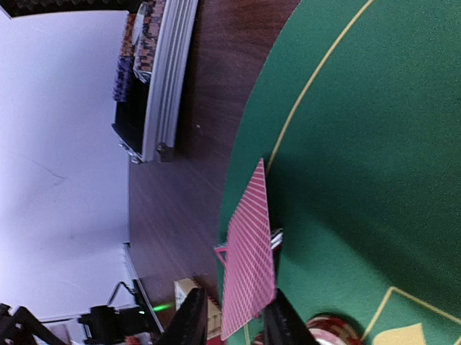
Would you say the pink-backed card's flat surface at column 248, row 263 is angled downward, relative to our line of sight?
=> nope
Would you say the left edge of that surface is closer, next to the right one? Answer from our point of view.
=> nope
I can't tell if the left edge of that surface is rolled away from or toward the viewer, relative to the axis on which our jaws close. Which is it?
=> away
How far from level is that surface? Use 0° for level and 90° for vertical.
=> 31°
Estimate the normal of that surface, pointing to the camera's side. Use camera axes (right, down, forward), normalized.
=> x=-0.96, y=-0.25, z=-0.15
